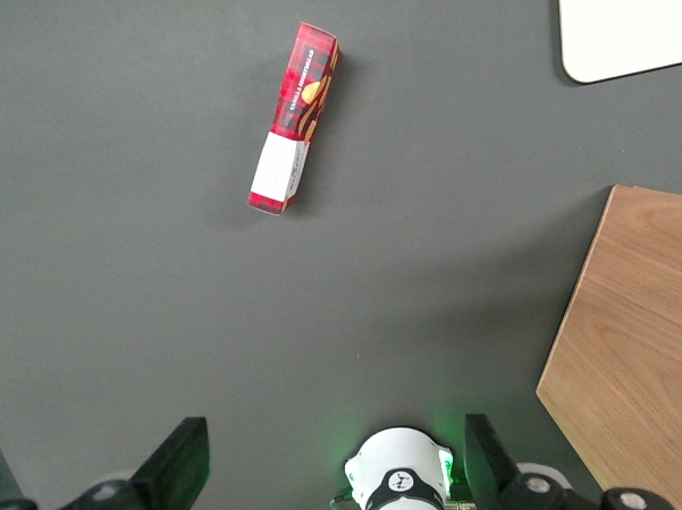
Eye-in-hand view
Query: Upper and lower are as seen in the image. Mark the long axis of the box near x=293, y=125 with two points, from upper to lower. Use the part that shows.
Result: x=324, y=31 and x=265, y=211
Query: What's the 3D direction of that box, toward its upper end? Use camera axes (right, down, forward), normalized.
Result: x=0.35, y=-0.89, z=-0.28
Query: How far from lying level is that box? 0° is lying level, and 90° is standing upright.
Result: 1°.
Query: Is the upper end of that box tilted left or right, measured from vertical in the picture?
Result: Right.
